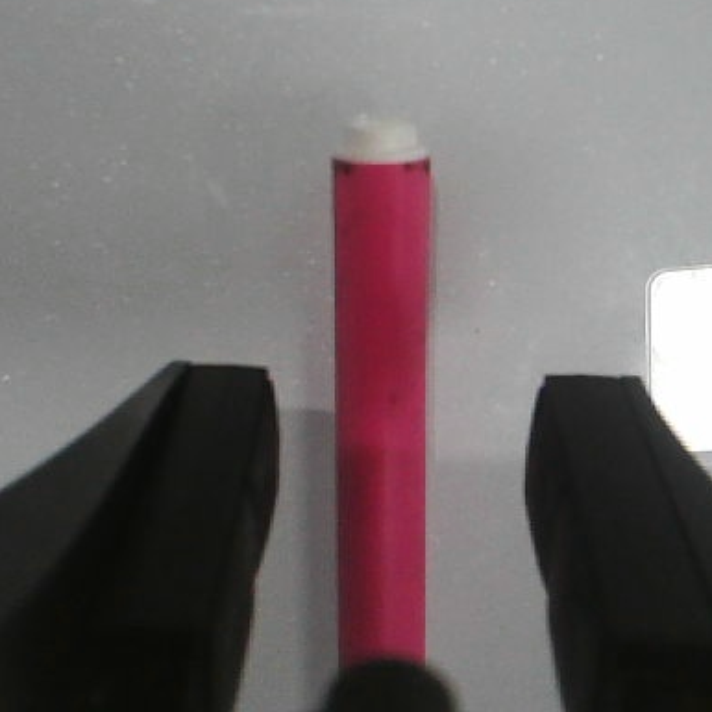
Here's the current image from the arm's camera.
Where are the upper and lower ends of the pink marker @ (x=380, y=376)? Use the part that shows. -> (x=382, y=117) and (x=379, y=664)
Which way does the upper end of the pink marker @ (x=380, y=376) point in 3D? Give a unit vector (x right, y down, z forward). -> (0.00, -0.94, -0.33)
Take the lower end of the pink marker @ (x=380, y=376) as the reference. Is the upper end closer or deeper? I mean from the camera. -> Closer.
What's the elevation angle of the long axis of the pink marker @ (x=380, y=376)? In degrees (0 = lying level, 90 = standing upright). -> 1°.
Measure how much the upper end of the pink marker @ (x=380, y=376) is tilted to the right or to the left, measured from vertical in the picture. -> 0°.
